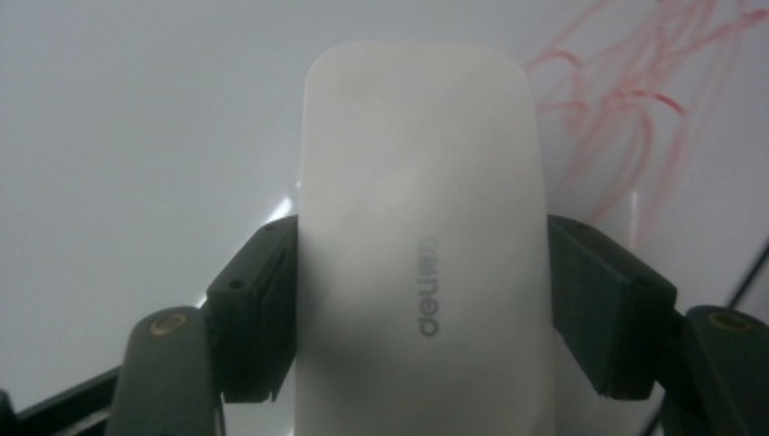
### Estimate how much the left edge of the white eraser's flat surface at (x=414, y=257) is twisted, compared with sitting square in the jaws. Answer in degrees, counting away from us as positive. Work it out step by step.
Normal (right, down, forward): (0.03, -0.21, -0.98)
Line between the fingertips: (1.00, 0.01, 0.00)
Result: -2

